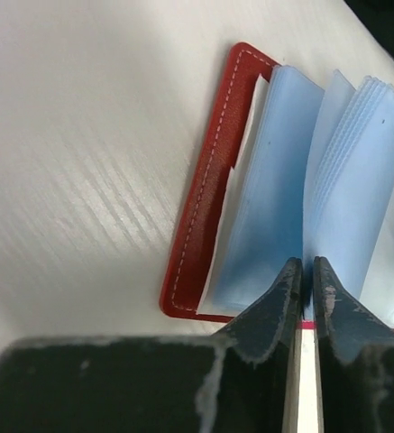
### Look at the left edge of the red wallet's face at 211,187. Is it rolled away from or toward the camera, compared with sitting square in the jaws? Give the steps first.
Normal (right, down, forward): [0.27, 0.01, -0.96]
Line between the fingertips: [0.96, -0.01, -0.28]
Result: toward the camera

